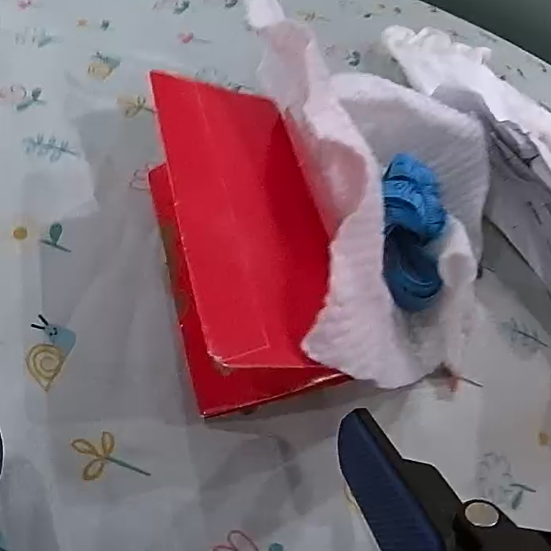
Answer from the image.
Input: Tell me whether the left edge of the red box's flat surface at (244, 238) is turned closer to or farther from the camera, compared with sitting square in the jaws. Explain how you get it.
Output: Normal (right, down, forward): (0.48, -0.50, -0.72)
Line between the fingertips: (0.97, 0.01, 0.23)
Result: closer
